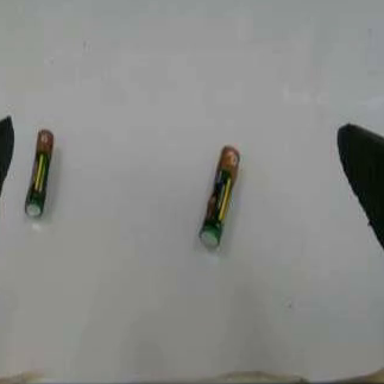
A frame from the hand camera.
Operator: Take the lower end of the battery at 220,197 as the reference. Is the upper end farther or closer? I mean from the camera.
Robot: Farther.
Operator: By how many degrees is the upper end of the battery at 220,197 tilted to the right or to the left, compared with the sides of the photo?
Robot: To the right by 15°.
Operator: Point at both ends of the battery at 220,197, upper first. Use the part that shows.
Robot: 233,147 and 207,247
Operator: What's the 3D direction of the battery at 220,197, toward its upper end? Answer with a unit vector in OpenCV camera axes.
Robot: x=0.32, y=-0.77, z=0.54
